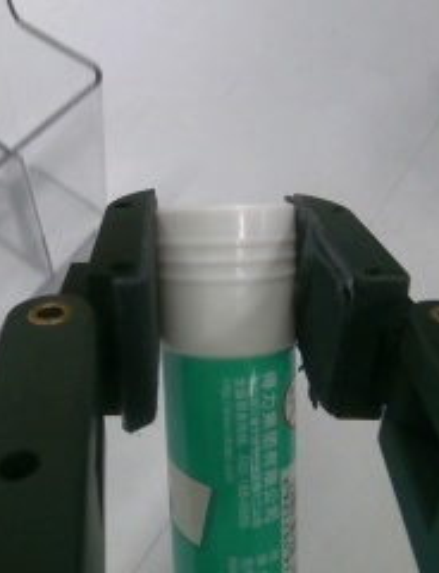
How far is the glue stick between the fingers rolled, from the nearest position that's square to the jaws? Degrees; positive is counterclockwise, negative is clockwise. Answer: 3
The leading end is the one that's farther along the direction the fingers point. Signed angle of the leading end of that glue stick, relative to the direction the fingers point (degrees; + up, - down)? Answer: 71
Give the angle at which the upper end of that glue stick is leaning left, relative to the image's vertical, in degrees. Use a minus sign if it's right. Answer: 3
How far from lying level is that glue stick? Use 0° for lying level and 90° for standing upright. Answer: 25°
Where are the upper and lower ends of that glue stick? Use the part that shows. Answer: <220, 207> and <241, 572>
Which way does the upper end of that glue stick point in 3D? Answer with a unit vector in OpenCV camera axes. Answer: x=-0.06, y=-1.00, z=0.03
